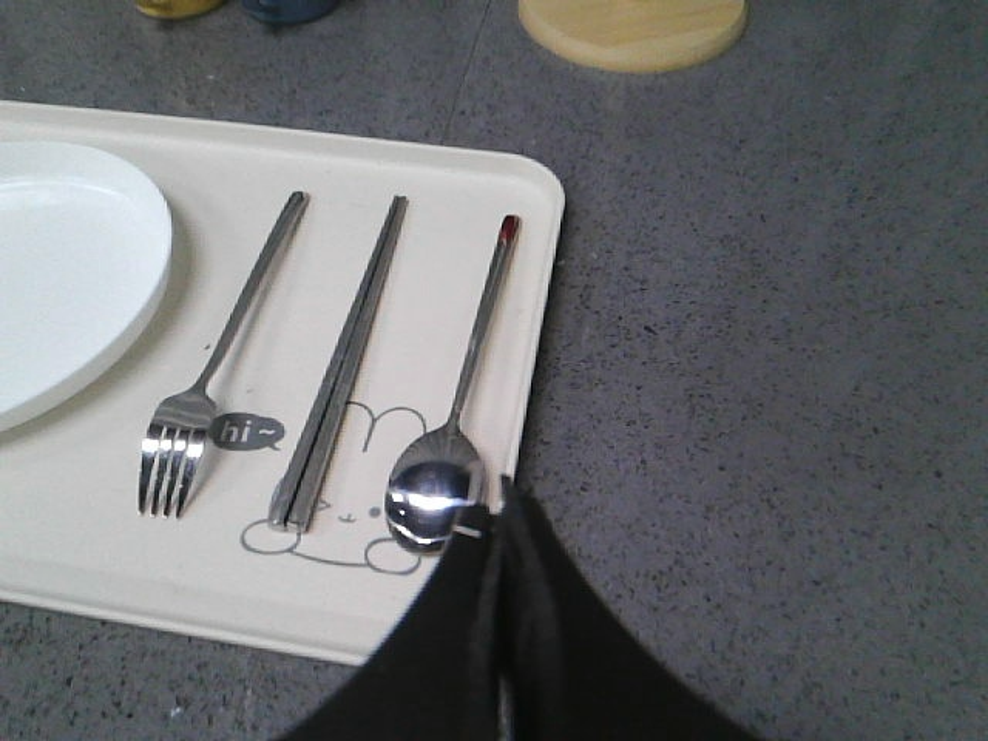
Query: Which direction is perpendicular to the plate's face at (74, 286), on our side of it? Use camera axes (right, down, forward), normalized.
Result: [0.04, -0.60, -0.80]
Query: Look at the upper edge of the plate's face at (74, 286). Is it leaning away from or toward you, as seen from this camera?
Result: Away
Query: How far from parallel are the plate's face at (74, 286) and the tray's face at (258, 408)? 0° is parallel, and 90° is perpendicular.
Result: 3 degrees
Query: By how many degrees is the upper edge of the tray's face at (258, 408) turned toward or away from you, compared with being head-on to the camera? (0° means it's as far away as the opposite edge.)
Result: Away by 35 degrees
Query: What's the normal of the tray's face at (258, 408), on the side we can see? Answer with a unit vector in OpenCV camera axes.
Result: [-0.01, -0.60, -0.80]
